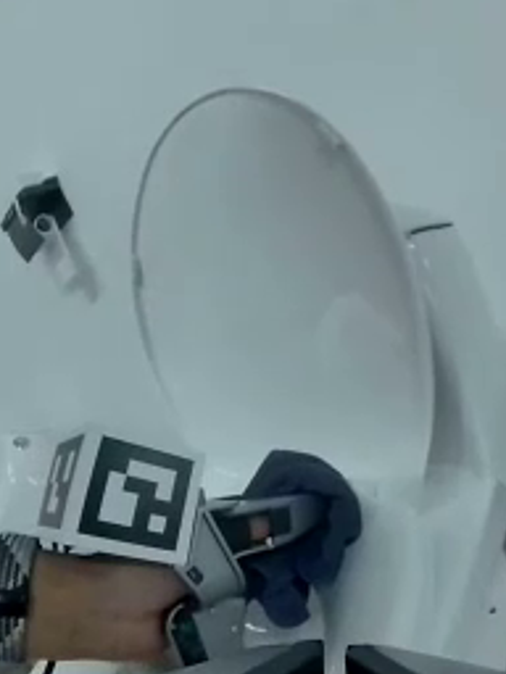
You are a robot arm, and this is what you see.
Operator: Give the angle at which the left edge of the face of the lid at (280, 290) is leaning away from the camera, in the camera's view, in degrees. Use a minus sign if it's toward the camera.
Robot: 35
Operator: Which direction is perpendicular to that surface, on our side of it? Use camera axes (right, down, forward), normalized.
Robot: (-0.62, 0.18, -0.76)
